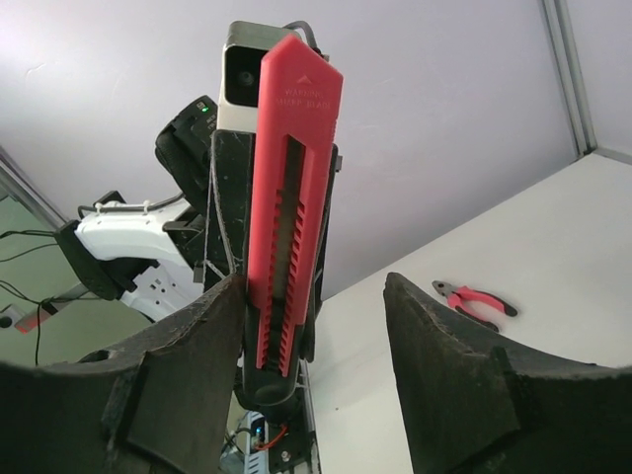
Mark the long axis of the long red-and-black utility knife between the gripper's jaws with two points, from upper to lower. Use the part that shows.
<307, 37> and <264, 404>
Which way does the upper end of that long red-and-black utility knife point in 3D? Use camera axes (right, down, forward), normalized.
[0.14, -0.82, -0.56]
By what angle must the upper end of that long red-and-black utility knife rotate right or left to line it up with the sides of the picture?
turn it left by 7°
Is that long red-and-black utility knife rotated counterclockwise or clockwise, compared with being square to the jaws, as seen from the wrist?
clockwise
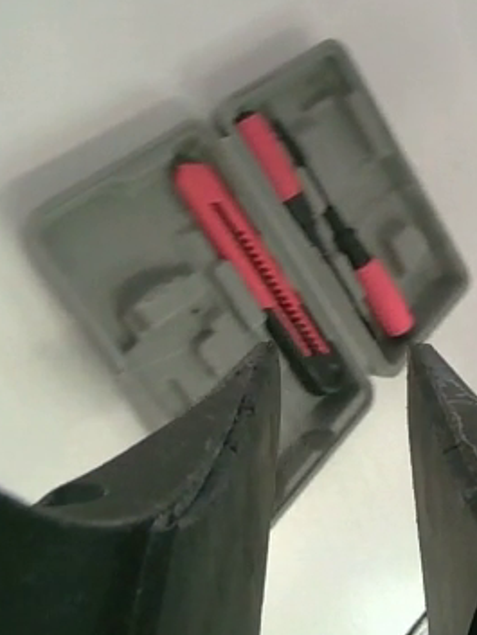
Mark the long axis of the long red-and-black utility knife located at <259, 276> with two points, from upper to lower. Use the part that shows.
<182, 157> and <334, 392>
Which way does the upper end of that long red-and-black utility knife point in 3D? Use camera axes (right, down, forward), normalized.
[-0.54, -0.81, -0.21]
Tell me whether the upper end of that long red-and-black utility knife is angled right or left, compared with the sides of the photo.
left
